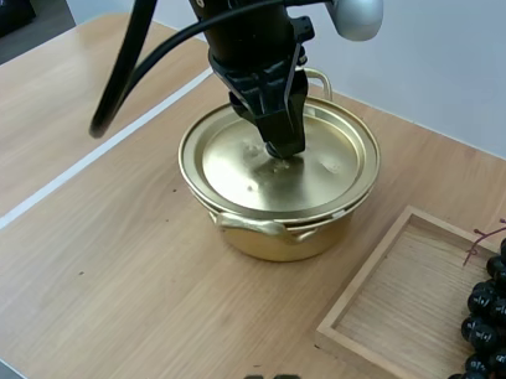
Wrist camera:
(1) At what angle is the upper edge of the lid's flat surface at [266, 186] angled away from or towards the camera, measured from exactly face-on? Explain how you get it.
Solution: Normal (right, down, forward): x=-0.04, y=-0.73, z=-0.68
Result: Away from the camera by 48°.
